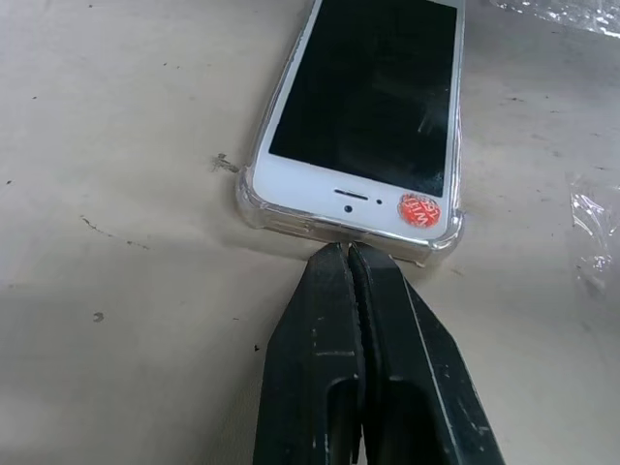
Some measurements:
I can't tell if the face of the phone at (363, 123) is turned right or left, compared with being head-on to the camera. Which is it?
right
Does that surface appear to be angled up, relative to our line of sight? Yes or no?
yes
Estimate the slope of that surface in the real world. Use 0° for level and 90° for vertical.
2°
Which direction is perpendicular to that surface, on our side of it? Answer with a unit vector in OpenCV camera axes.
[0.11, -0.47, -0.88]
